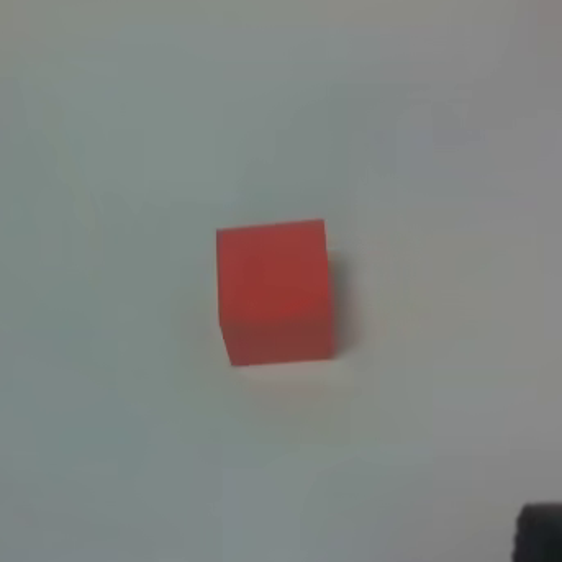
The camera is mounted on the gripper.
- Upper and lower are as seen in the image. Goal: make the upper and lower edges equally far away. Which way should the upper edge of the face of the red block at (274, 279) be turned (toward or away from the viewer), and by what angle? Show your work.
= Normal (right, down, forward): x=-0.05, y=-0.53, z=-0.85
Result: turn it toward the viewer by 32°
